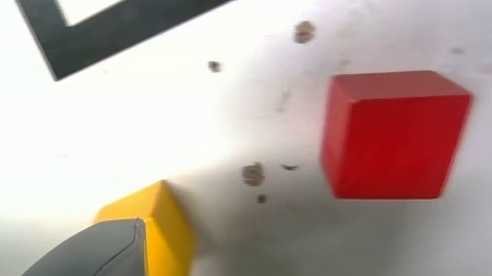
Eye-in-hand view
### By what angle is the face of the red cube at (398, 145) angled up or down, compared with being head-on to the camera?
down by 21 deg

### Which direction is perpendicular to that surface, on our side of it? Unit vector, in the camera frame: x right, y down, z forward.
x=0.03, y=0.31, z=-0.95

